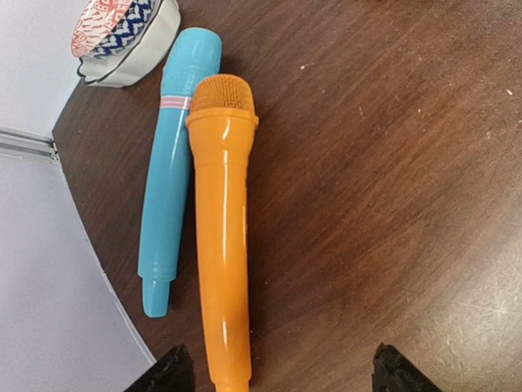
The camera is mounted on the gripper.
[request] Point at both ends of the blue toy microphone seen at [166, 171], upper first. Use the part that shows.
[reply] [194, 26] and [158, 317]
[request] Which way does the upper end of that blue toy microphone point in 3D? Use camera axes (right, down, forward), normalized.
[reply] (0.14, -0.99, -0.06)
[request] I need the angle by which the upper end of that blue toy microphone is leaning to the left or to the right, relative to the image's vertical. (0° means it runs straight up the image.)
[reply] right by 7°
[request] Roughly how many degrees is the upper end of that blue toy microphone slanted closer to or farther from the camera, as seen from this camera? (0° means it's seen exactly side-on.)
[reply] closer by 1°
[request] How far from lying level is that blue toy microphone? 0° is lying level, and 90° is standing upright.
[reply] 6°
